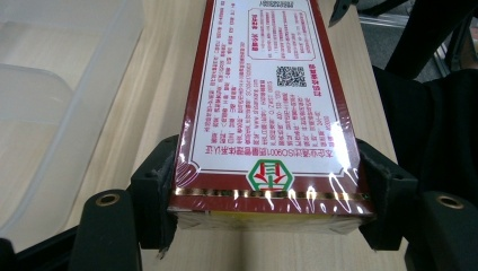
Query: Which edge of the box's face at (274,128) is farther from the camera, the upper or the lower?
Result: upper
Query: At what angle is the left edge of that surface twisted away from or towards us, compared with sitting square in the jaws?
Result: 1° towards
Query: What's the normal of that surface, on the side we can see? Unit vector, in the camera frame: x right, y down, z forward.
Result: (0.01, -0.52, -0.86)
